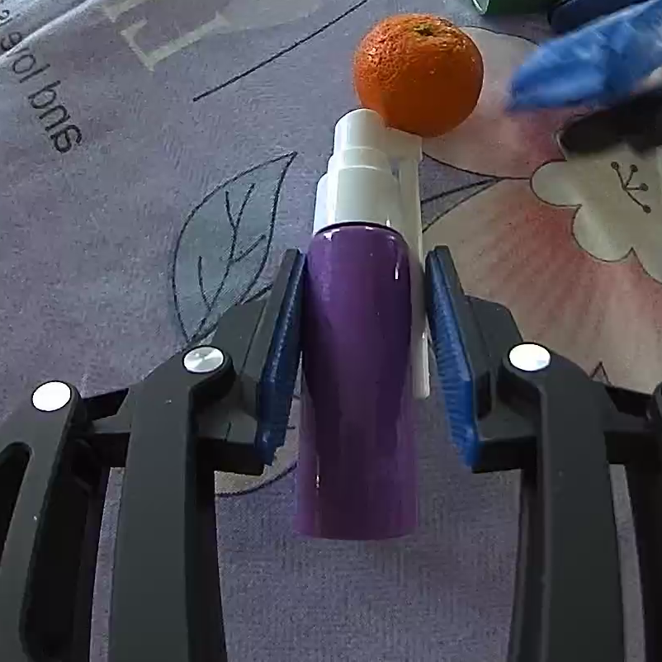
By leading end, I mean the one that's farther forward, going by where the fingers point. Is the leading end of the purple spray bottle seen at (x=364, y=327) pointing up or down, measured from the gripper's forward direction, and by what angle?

Up by 37°

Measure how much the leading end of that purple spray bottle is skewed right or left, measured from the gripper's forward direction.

Right by 3°

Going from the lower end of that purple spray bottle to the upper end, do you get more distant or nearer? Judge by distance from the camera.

More distant

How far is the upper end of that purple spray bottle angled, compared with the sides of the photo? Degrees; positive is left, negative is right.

-3

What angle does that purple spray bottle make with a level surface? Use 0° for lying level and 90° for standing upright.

1°

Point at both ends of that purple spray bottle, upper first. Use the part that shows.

(x=374, y=110) and (x=355, y=539)

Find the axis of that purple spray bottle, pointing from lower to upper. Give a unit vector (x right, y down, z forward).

[0.07, -0.95, 0.29]

